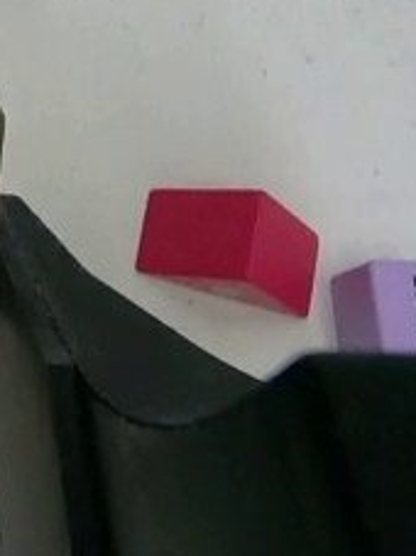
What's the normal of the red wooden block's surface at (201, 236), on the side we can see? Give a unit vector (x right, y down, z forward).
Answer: x=-0.46, y=-0.33, z=-0.82
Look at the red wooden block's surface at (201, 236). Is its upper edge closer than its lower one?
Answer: No
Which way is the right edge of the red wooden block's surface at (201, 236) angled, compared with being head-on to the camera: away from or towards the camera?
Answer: Towards the camera
